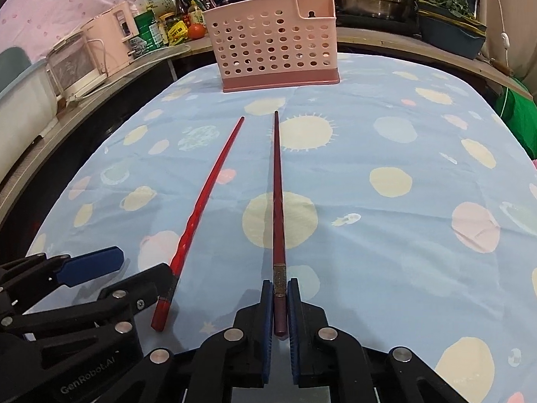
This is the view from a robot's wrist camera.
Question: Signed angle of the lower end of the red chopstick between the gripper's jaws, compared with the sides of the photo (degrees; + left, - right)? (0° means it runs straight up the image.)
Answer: -1

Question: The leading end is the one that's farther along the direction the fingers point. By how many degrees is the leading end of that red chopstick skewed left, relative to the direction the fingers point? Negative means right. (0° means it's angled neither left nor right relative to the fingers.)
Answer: 1

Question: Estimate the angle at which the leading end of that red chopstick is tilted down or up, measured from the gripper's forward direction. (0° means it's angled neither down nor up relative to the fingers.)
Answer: 36 degrees up

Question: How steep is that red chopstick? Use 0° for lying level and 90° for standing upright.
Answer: 4 degrees

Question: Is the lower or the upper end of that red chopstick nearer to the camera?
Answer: lower

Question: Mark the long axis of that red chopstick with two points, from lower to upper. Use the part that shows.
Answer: (280, 337) and (276, 111)

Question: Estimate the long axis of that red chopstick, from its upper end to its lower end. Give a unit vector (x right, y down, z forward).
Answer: (-0.02, 0.70, -0.72)

